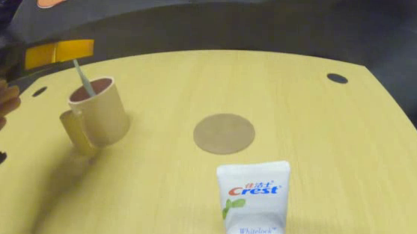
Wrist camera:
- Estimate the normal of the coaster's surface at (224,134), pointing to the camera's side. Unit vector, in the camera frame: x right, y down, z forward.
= x=-0.08, y=-0.78, z=-0.61
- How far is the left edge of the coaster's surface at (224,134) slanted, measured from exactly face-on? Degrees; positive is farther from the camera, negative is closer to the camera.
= 3
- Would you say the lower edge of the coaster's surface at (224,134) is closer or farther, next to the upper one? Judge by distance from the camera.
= closer
